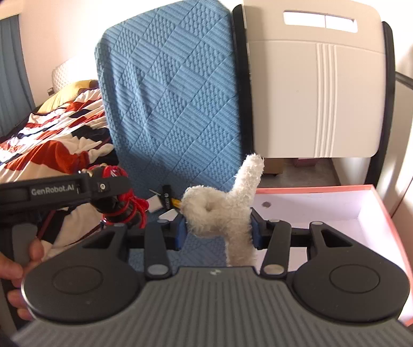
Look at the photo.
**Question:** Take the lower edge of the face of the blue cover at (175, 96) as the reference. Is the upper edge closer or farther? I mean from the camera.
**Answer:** closer

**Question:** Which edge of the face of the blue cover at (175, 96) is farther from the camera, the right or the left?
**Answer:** left

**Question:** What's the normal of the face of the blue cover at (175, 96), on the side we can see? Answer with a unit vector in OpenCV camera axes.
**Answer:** x=-0.34, y=0.50, z=-0.80

